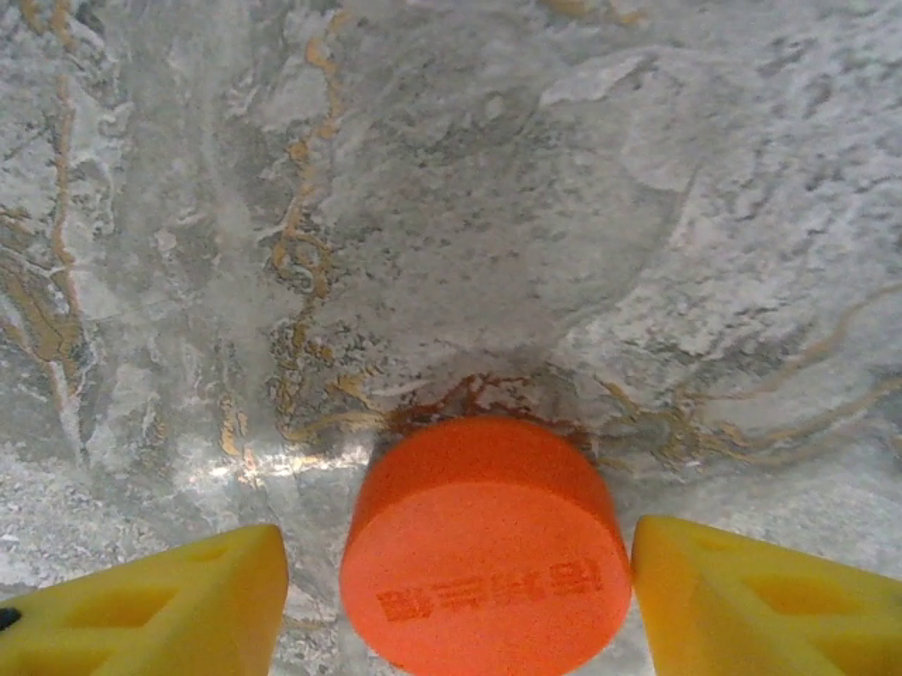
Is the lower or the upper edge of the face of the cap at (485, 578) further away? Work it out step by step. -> Normal (right, down, forward): [-0.02, 0.36, -0.93]
Result: Lower.
